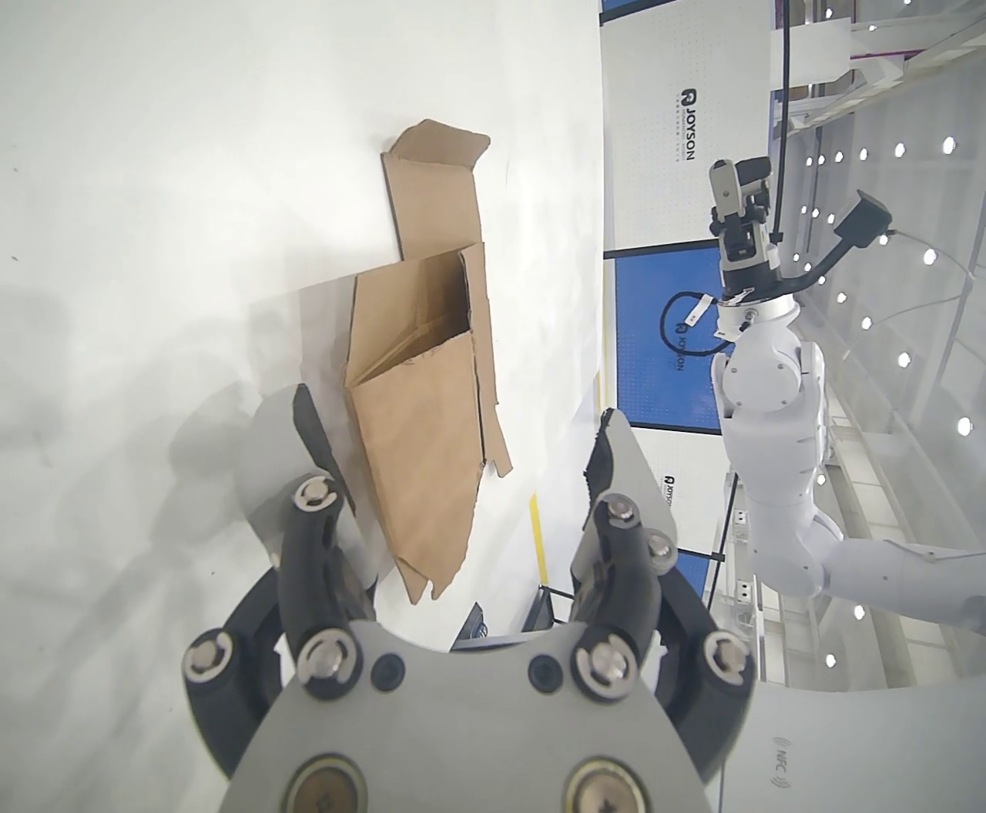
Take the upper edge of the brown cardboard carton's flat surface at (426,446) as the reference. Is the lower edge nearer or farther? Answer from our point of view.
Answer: Farther.
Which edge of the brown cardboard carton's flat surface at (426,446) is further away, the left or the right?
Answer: Right.
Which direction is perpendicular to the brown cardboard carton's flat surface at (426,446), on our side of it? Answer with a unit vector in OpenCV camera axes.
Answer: x=0.89, y=0.16, z=-0.43
